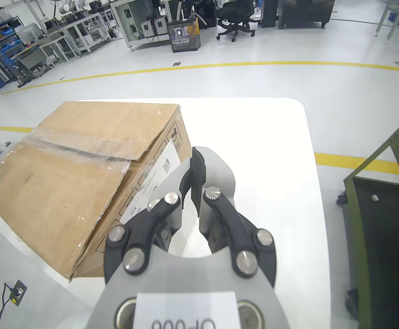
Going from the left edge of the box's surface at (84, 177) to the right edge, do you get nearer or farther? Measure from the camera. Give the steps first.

Normal (right, down, forward): [-0.15, -0.53, -0.83]
Result: Nearer

